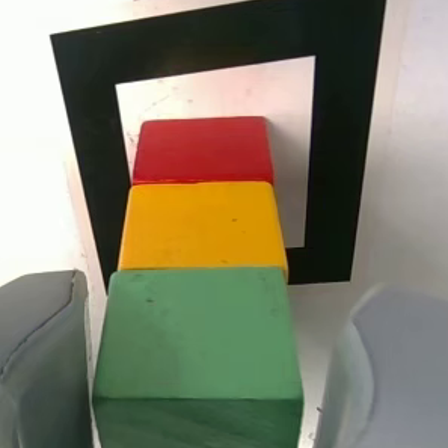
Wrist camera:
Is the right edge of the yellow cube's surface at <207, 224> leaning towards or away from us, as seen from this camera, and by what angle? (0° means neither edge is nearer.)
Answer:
1° away from us.
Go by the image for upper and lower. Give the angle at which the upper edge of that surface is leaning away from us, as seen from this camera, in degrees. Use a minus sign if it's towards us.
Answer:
60
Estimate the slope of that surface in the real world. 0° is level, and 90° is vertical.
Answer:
87°.
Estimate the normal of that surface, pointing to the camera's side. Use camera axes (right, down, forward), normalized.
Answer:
[0.02, -0.86, -0.51]
